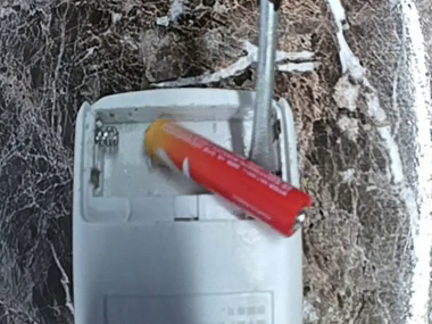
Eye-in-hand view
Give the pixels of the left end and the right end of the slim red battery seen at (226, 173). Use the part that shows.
(147, 130) and (303, 218)
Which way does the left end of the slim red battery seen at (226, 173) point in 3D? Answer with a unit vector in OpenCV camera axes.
(-0.78, -0.43, 0.45)
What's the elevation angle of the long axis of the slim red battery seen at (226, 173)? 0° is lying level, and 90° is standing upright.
16°
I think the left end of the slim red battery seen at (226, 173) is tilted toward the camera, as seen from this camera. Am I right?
Nope
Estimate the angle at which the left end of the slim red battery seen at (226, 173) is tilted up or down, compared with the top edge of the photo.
29° up
